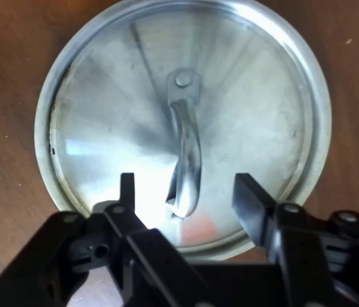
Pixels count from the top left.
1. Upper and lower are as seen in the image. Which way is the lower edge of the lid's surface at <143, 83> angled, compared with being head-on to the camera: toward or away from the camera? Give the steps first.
Normal (right, down, forward): [0.11, 0.35, -0.93]
Result: away
